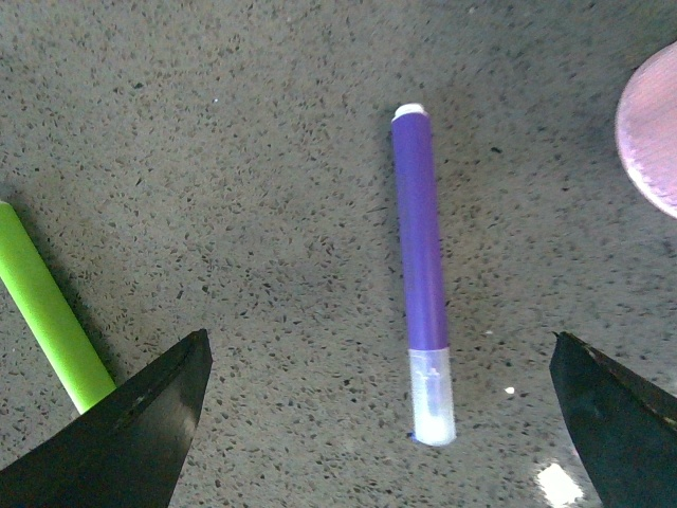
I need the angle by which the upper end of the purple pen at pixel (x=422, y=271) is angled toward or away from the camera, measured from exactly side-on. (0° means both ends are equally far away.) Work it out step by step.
Ends: upper (x=408, y=104); lower (x=436, y=445)
Axis, lower to upper (right, down, forward): [-0.06, -0.99, 0.11]
Result: away from the camera by 4°
